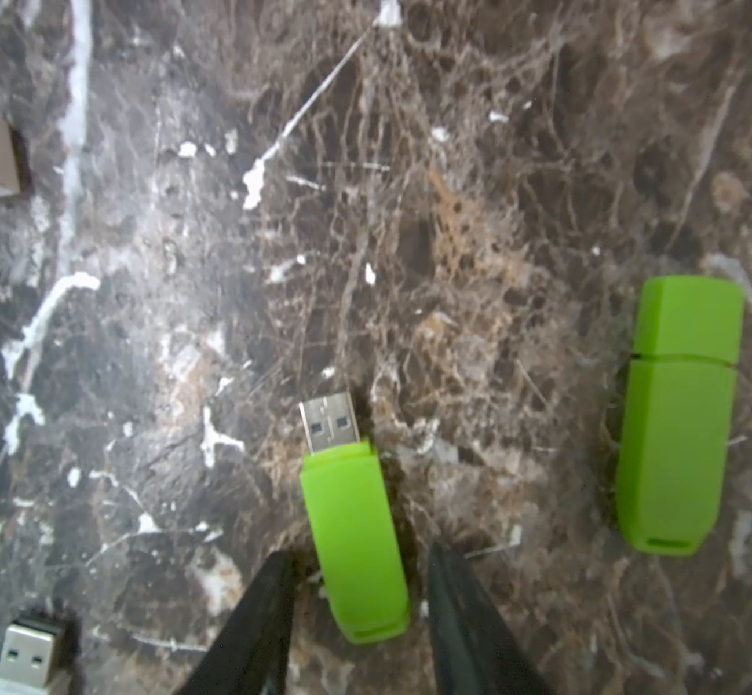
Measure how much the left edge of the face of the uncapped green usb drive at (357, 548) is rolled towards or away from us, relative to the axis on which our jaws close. 0°
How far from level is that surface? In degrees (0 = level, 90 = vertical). 1°
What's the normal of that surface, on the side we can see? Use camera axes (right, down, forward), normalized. x=0.02, y=0.06, z=-1.00
